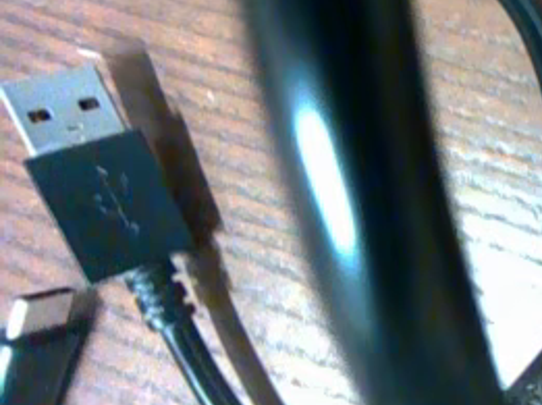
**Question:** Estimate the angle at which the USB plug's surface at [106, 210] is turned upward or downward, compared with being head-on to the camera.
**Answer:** 3° up

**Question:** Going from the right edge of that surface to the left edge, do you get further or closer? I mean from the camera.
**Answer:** further

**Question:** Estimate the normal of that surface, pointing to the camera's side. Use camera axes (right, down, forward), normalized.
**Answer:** [-0.08, -0.06, -0.99]

